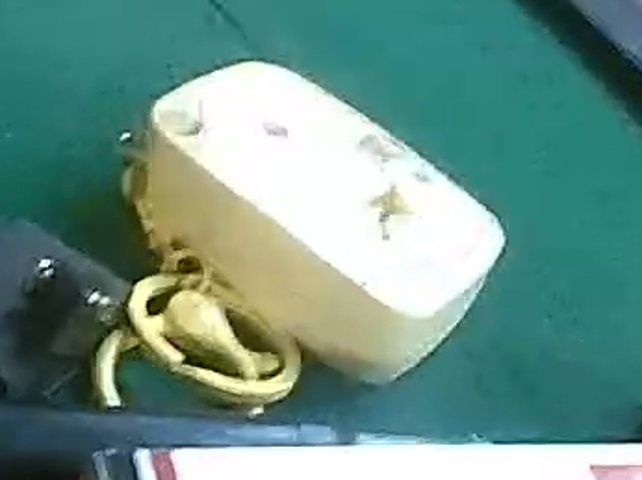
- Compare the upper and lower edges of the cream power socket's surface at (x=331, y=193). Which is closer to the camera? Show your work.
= Normal (right, down, forward): (0.35, -0.72, -0.59)
Result: Lower.
